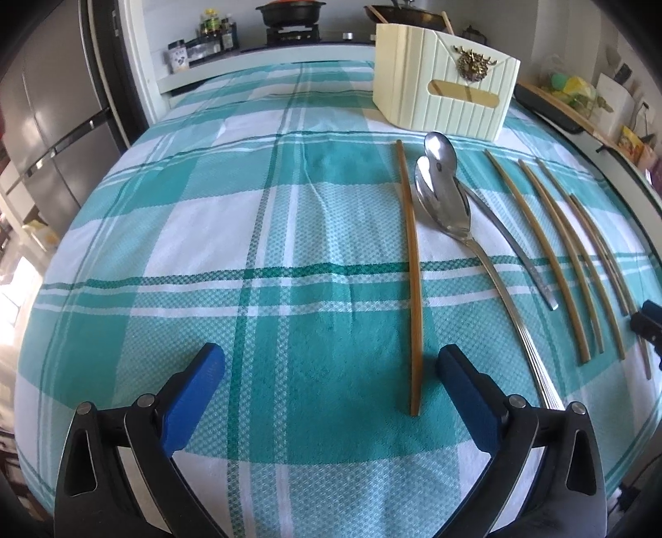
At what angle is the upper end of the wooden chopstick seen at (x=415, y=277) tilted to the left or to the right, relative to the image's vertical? Left by 3 deg
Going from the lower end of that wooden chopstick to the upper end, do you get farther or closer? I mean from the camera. Farther
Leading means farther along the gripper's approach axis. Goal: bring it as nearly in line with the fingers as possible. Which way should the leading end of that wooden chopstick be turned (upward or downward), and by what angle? Turn it down by 41 deg
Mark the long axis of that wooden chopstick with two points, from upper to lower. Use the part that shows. (x=397, y=139) and (x=414, y=416)
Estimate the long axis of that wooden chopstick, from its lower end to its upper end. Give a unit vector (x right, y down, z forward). [0.13, -0.81, 0.57]
